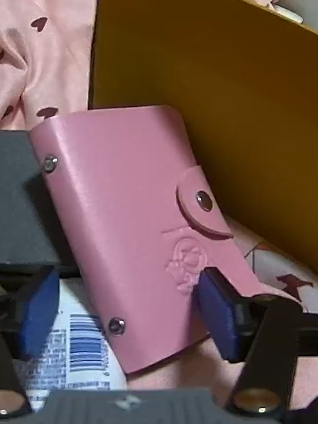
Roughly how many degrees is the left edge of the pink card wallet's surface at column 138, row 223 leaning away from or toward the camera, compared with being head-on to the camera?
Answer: toward by 30°
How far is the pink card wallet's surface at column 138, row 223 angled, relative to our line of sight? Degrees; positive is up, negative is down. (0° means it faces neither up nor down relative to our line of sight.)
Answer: 24
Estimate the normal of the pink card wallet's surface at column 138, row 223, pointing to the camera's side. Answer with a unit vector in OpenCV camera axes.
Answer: [0.50, -0.38, -0.77]
